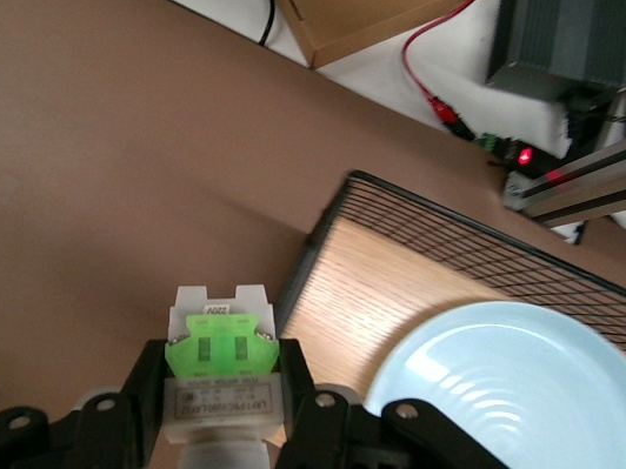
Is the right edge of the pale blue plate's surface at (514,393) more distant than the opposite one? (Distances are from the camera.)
Yes.
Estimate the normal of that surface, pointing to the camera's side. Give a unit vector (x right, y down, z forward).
x=0.08, y=-0.07, z=-0.99
